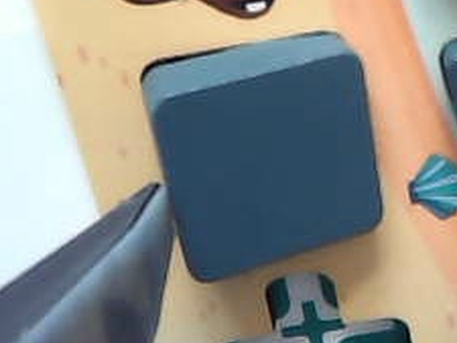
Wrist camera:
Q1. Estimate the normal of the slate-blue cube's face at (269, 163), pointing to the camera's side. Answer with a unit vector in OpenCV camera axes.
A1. [0.08, 0.45, -0.89]

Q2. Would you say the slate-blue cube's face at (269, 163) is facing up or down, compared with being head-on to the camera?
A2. Down

